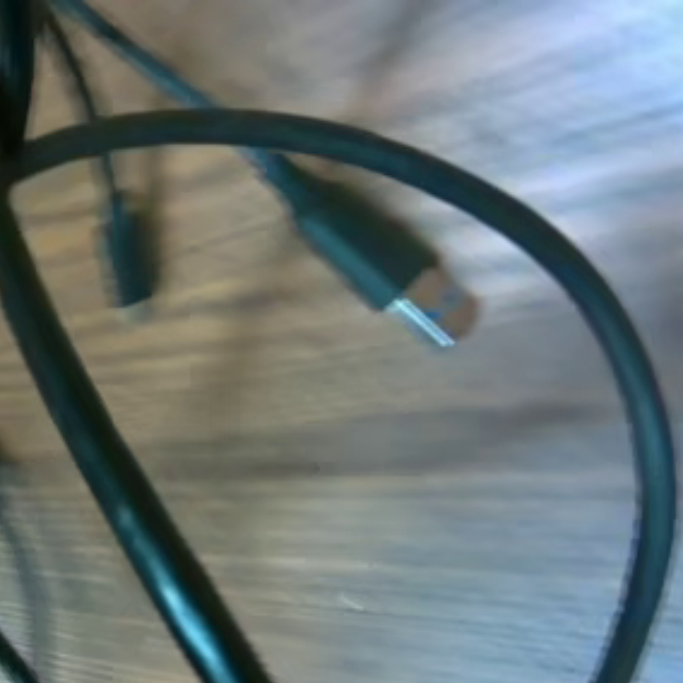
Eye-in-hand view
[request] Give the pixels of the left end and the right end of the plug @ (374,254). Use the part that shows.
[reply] (289,177) and (464,335)
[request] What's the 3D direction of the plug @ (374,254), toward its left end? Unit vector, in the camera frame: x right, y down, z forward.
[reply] [-0.69, -0.72, 0.03]
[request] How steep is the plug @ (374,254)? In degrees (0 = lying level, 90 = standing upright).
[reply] 4°
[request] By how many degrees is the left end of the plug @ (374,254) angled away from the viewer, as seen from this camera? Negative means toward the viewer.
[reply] 5
